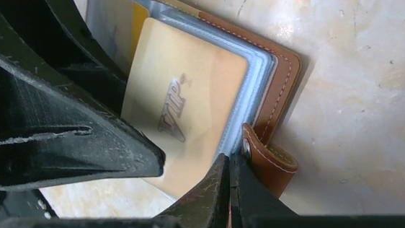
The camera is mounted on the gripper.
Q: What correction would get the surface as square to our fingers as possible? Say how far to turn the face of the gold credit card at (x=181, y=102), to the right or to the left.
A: Turn it right by 24°.
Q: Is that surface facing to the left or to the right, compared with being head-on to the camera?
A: Left.
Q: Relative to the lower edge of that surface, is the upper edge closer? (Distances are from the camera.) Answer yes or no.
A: Yes.
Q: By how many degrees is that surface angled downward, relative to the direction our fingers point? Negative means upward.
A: -34
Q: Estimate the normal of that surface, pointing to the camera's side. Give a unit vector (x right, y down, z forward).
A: x=-0.45, y=0.25, z=-0.86
